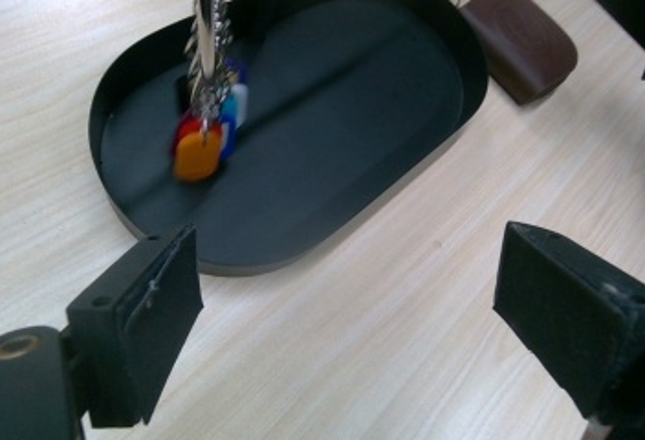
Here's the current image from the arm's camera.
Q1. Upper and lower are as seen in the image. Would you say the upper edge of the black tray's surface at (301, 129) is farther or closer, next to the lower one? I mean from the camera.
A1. farther

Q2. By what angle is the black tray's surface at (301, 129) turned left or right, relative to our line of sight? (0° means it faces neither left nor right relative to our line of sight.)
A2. 19° right

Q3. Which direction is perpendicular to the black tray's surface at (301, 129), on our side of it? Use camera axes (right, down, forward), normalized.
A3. (0.33, -0.31, -0.89)

